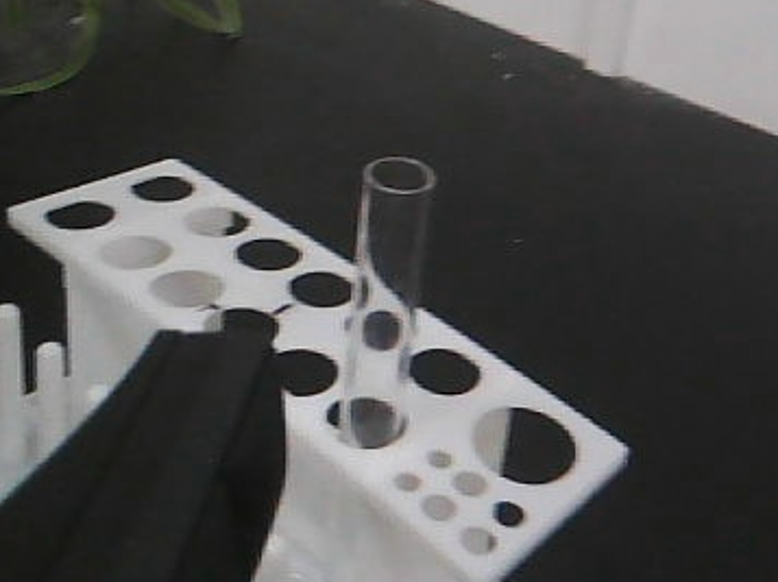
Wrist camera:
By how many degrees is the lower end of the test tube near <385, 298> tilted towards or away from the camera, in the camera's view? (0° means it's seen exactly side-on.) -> 43 deg away from the camera
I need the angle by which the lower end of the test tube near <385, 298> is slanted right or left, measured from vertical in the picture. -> 5 deg left
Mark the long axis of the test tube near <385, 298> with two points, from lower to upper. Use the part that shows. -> <370, 448> and <398, 157>
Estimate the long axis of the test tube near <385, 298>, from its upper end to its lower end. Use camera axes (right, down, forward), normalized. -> x=-0.06, y=0.74, z=0.67
